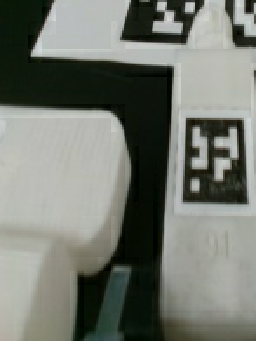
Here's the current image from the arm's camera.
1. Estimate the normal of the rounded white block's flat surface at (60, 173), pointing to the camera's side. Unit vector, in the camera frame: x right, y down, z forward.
[-0.22, -0.63, -0.75]
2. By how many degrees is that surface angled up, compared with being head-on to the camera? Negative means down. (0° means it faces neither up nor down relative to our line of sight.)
42
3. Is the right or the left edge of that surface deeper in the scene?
Left.
